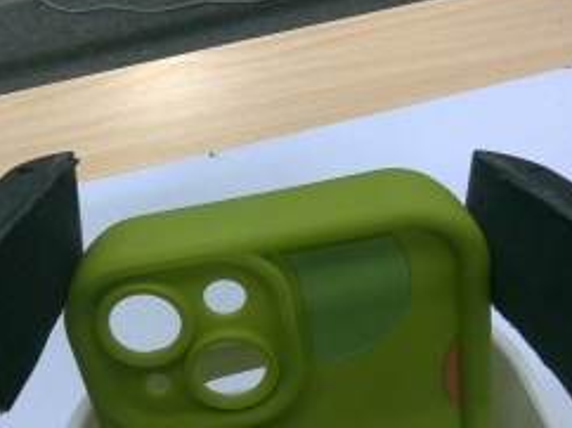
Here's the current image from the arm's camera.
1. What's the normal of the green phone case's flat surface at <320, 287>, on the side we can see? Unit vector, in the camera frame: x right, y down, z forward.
(0.10, 0.38, -0.92)
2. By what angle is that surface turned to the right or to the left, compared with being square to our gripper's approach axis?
0°
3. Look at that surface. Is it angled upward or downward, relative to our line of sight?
down
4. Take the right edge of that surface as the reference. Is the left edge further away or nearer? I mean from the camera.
nearer
